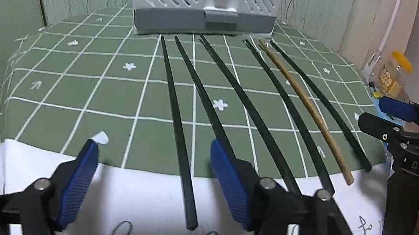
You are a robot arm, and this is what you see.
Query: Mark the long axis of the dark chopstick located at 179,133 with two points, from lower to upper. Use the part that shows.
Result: 192,230 and 162,36
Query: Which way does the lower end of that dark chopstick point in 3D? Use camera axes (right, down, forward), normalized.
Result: [0.23, 0.73, -0.64]
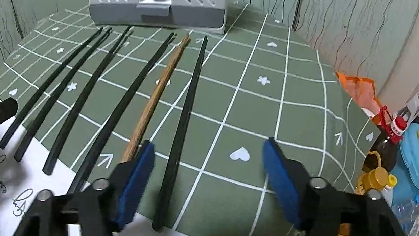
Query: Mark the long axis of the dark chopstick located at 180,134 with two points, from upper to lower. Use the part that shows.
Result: 206,36 and 157,231
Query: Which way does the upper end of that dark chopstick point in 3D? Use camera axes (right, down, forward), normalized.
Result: [0.12, -0.76, 0.64]
